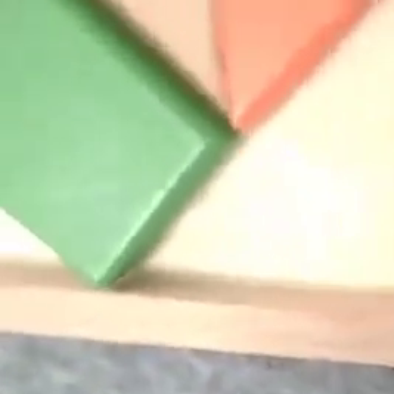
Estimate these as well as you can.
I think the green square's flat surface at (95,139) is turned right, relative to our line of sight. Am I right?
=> no
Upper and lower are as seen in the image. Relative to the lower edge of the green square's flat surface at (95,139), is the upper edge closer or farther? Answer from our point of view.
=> closer
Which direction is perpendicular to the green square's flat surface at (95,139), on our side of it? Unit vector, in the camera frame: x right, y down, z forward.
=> (-0.39, 0.24, -0.89)
